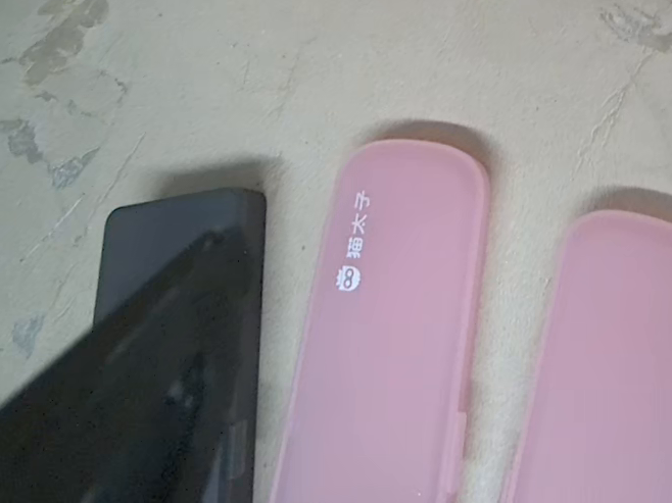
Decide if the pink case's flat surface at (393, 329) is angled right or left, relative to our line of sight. Left
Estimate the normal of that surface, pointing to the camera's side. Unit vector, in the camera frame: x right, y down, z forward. x=-0.42, y=0.01, z=-0.91
